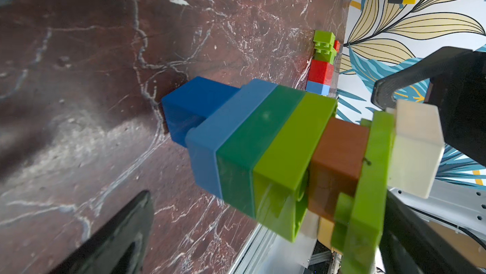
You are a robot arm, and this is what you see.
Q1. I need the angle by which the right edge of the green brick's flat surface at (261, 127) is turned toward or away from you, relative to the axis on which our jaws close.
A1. Toward by 4 degrees

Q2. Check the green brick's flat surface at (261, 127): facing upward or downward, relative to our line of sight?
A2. Up

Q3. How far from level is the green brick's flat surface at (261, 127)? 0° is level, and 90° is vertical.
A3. 90 degrees

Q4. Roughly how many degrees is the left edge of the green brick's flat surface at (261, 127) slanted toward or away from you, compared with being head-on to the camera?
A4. Away by 6 degrees

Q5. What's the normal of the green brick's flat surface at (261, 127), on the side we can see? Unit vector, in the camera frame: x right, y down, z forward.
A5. (-0.12, -0.71, -0.69)

